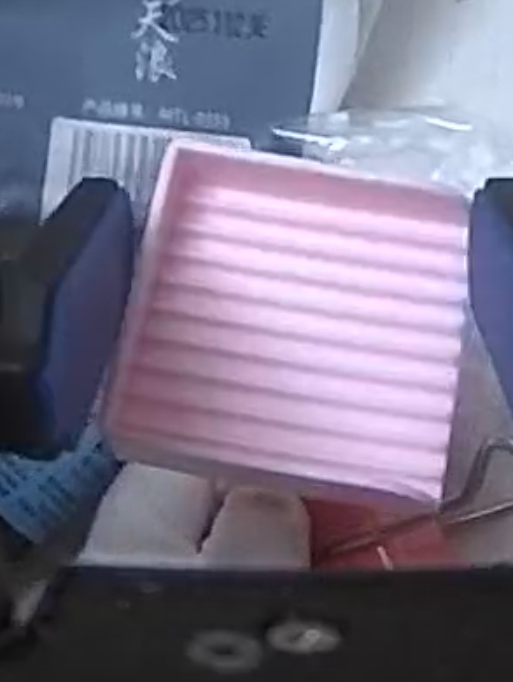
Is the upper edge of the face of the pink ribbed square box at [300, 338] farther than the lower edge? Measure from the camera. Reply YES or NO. YES
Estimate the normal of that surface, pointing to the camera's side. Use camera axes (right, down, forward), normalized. (0.03, -0.39, -0.92)
